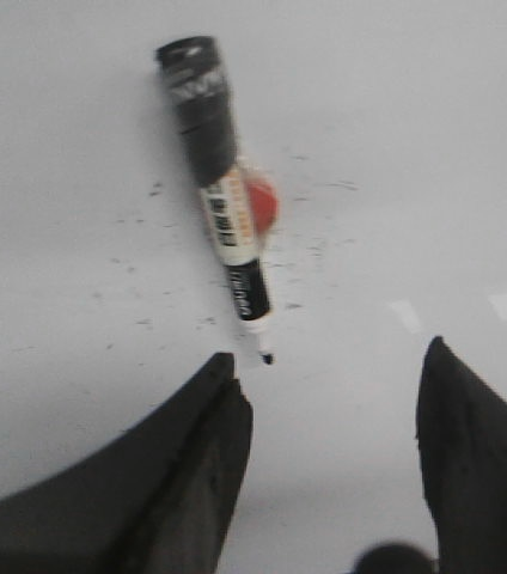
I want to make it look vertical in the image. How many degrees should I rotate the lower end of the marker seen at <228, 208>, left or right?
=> turn it left by 14°
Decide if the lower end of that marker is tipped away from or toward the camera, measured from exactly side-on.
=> away from the camera
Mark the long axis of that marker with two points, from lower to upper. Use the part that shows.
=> <265, 365> and <186, 38>
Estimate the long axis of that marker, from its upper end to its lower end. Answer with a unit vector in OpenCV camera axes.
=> (0.19, 0.81, 0.56)
